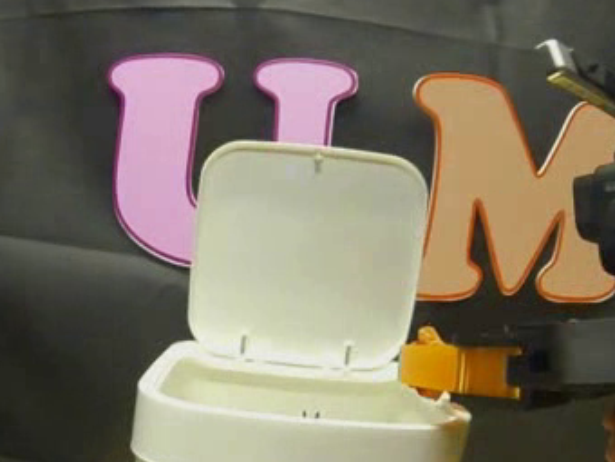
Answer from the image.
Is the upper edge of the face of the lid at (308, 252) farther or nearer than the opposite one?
nearer
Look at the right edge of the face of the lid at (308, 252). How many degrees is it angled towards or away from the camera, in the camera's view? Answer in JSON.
{"direction": "away", "degrees": 5}
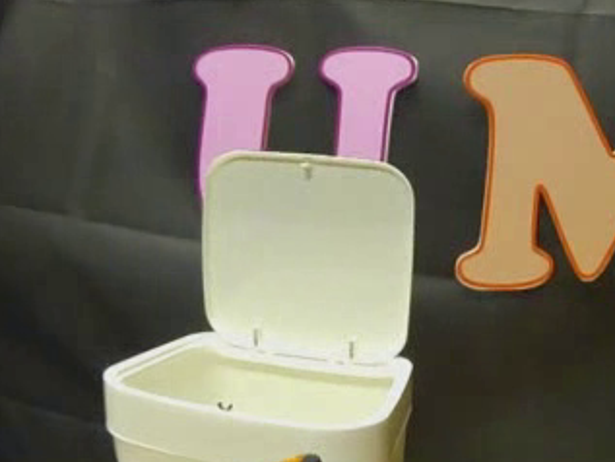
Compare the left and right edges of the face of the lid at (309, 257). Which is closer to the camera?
the right edge
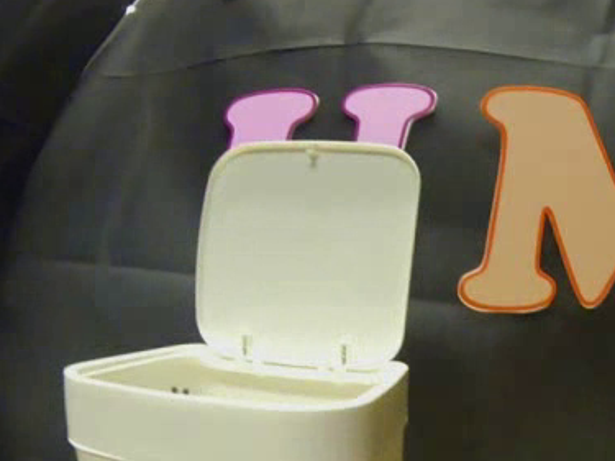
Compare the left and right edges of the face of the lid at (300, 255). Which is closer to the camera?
the right edge
